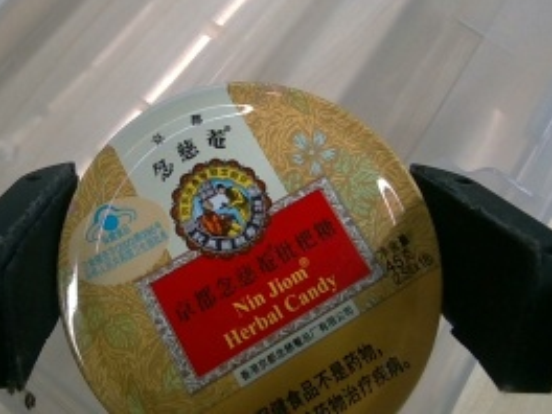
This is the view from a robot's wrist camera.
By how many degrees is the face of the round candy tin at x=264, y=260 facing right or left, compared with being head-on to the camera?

Right by 10°.

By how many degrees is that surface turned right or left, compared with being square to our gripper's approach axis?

Right by 2°.

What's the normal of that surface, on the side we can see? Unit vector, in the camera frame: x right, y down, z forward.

x=0.20, y=-0.05, z=-0.98

